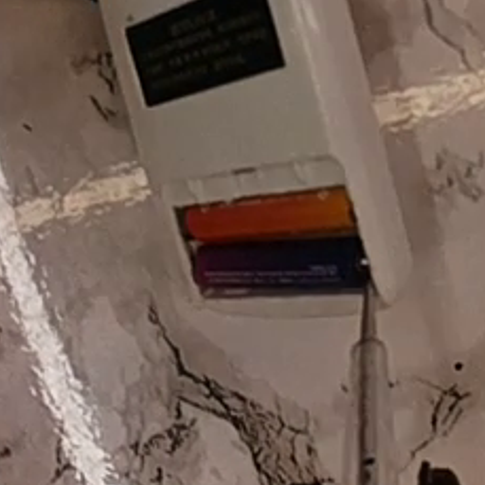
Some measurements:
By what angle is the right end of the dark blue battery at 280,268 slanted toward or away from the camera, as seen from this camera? Toward by 37 degrees.
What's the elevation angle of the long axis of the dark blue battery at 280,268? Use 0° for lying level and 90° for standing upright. 41 degrees.
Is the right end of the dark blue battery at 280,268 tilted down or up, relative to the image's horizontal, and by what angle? Up by 2 degrees.
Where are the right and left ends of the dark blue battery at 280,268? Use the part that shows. 366,264 and 193,271
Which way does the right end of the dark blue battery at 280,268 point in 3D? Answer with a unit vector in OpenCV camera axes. (0.77, -0.05, -0.63)
